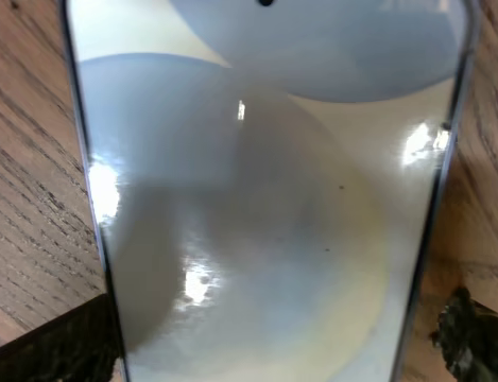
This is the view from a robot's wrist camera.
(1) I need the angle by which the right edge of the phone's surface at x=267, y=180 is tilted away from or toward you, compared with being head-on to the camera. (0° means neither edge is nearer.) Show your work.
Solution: Normal (right, down, forward): [-0.11, 0.36, -0.93]
Result: 4° toward
